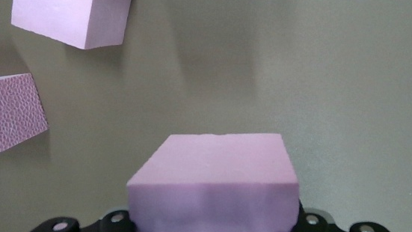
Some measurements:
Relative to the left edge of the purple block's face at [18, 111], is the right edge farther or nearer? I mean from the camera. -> Farther.
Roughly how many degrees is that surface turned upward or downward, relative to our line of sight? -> Up by 9°.
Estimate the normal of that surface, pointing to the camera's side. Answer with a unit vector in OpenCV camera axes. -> [0.96, -0.12, -0.25]
